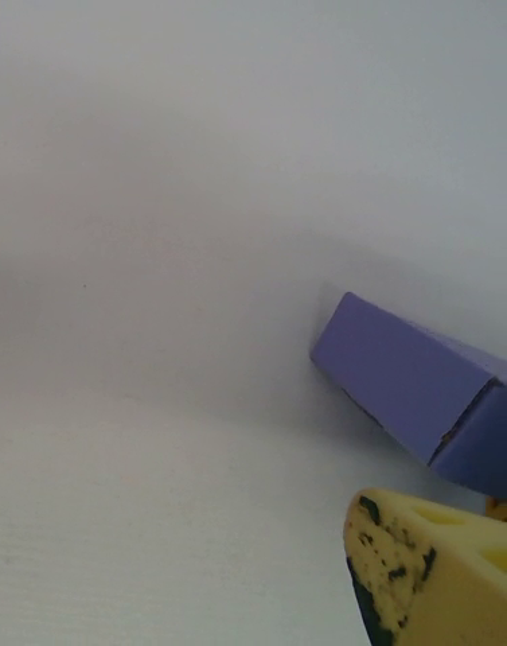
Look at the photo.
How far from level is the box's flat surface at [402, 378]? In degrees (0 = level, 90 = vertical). 88 degrees
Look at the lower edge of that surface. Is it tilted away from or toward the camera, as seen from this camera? toward
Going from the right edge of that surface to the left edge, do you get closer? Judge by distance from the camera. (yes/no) no
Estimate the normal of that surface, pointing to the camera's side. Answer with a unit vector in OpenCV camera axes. x=-0.86, y=-0.26, z=-0.44
